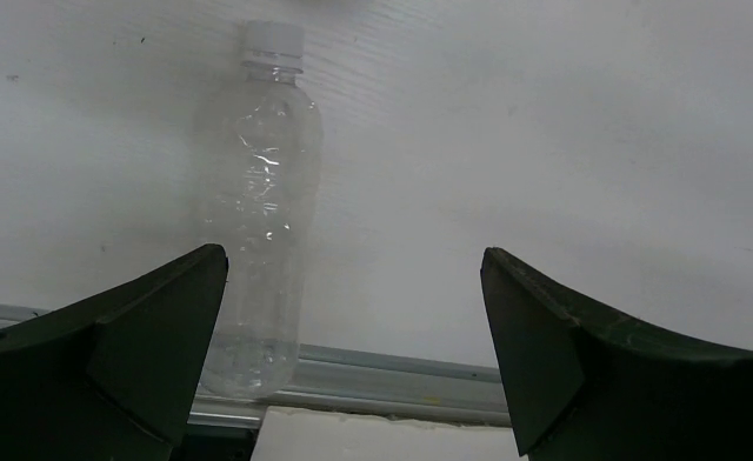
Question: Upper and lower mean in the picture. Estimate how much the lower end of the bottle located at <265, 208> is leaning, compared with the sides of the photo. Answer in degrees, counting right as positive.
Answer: -1

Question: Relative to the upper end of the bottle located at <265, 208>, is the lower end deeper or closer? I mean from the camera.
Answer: deeper

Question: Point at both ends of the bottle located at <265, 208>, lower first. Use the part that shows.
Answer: <261, 397> and <270, 21>

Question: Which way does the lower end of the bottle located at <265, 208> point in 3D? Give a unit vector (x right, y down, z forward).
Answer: [-0.08, 0.95, 0.31]

